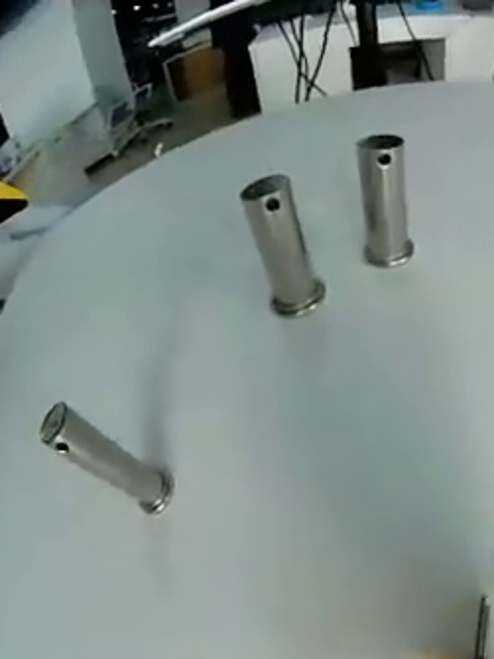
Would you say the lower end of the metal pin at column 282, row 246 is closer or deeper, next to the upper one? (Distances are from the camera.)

deeper

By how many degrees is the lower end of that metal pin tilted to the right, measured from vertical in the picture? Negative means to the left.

18

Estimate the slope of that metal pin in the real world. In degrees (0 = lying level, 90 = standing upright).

89 degrees

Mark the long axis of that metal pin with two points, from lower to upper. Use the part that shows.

column 304, row 314 and column 261, row 179

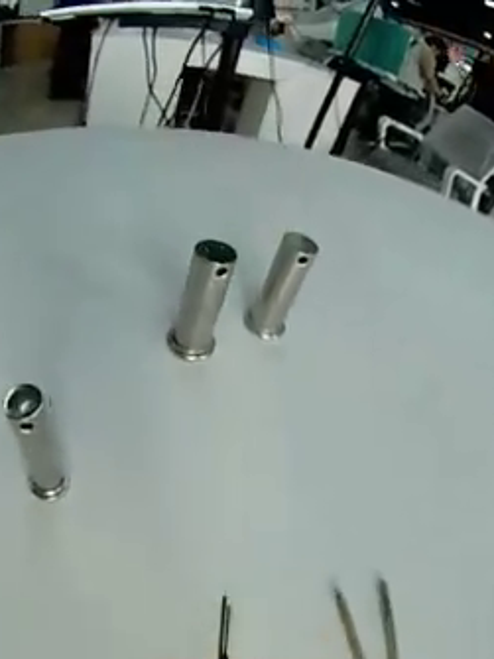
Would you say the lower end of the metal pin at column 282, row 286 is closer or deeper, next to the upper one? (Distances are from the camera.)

deeper

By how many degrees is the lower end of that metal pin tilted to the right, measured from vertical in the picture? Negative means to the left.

-24

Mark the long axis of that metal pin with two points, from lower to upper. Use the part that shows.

column 259, row 337 and column 304, row 235

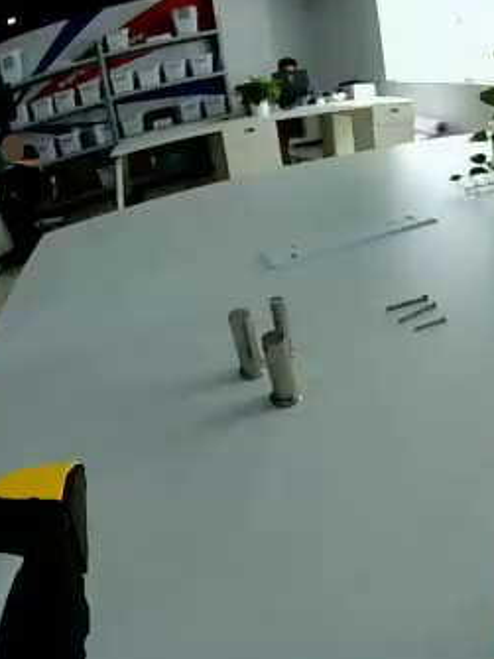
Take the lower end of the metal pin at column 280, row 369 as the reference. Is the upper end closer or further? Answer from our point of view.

closer

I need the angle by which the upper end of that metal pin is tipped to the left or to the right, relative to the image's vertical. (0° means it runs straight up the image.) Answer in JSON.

{"direction": "left", "degrees": 11}

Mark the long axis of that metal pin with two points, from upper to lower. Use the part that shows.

column 273, row 331 and column 287, row 407

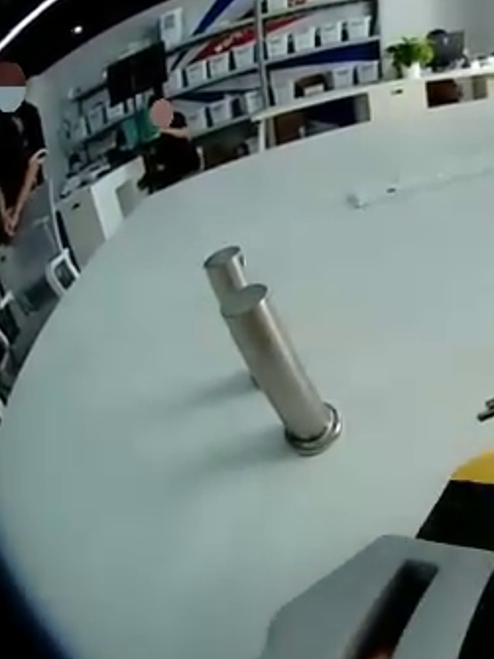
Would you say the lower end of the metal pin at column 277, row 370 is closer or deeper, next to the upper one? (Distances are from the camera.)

deeper

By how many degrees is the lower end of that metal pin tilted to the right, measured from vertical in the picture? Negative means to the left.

30

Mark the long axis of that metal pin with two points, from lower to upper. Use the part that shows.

column 326, row 447 and column 236, row 289

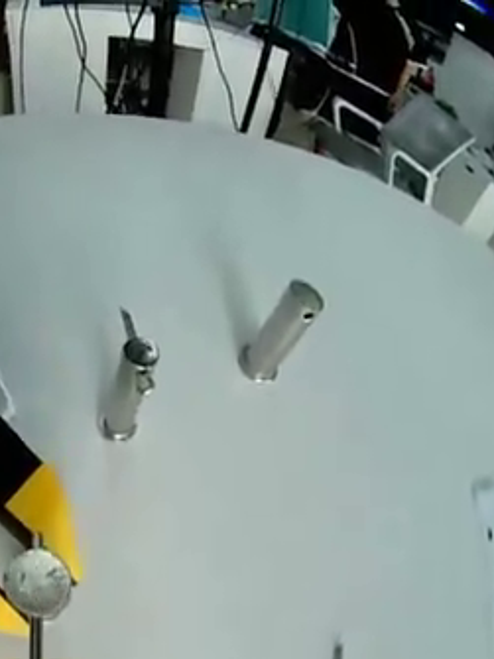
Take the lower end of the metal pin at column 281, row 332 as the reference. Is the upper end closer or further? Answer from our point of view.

closer

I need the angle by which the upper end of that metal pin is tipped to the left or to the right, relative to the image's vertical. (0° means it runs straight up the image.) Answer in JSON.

{"direction": "right", "degrees": 36}

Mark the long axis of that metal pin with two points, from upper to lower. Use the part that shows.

column 312, row 287 and column 247, row 377

